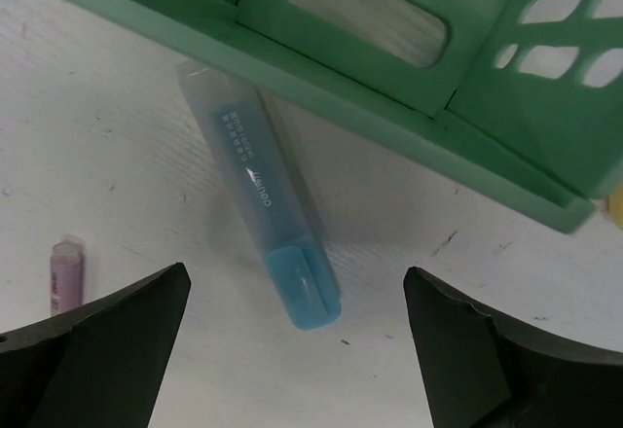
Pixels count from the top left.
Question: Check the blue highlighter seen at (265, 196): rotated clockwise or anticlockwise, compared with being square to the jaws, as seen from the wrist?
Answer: Anticlockwise

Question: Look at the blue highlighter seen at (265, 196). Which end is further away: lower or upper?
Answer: Lower

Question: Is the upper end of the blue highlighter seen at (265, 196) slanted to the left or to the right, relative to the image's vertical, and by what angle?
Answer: Left by 24°

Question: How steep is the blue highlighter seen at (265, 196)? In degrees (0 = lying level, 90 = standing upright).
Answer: 6°

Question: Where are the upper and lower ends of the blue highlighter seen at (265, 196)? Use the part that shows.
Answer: (203, 55) and (322, 326)

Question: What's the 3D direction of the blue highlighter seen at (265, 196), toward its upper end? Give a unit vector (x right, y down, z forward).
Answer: (-0.36, -0.89, -0.28)

